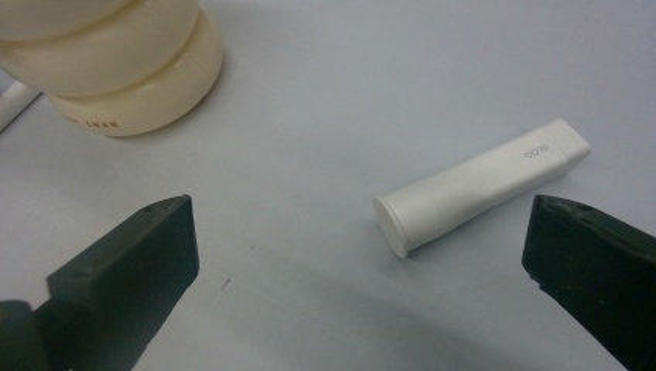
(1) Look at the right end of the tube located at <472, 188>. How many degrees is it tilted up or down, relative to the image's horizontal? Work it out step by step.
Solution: Ends: right <582, 135>; left <381, 232>
Result: Up by 26 deg
